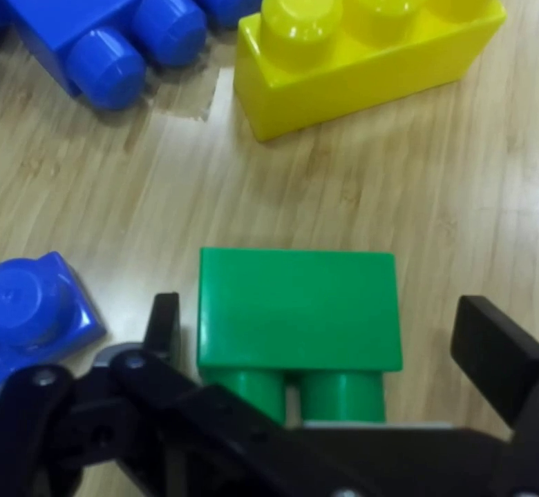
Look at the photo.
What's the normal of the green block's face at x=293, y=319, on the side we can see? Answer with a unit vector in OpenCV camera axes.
[0.08, -0.28, -0.96]
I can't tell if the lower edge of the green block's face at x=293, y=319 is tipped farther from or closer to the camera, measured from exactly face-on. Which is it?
closer to the camera
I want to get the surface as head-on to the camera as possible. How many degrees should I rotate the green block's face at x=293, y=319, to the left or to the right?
turn it 7 deg to the left
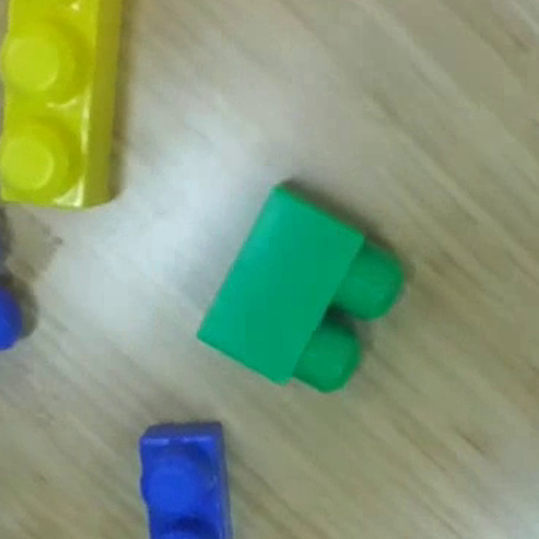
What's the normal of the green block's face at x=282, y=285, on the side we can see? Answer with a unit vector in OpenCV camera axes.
[-0.10, 0.19, -0.98]
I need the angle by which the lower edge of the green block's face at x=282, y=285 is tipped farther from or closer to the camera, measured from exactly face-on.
12 deg farther from the camera
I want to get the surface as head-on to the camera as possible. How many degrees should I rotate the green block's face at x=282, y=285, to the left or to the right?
turn it 5 deg to the right
